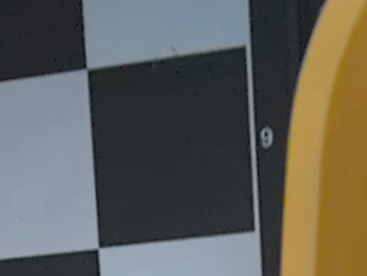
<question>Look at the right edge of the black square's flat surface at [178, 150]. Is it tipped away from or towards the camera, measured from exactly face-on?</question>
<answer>towards</answer>
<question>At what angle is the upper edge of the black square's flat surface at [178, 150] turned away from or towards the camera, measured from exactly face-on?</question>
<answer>away by 17 deg</answer>
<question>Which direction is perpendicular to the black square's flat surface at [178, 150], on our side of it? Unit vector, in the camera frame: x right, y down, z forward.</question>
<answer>x=-0.26, y=-0.30, z=-0.92</answer>
